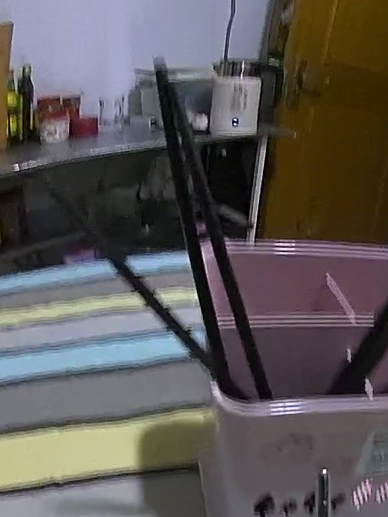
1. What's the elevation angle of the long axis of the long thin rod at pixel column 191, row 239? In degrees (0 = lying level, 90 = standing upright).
77°.
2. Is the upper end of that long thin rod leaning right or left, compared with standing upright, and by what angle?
Left by 13°.
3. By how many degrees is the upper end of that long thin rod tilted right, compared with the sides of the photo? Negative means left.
-12
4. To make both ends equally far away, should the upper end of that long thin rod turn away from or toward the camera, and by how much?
Turn it away from the camera by 22°.
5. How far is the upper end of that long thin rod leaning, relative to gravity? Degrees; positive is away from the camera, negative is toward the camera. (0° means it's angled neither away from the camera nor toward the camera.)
3
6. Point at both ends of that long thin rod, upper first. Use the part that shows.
column 164, row 93 and column 225, row 386
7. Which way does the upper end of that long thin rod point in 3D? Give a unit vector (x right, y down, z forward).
[-0.21, -0.90, -0.37]
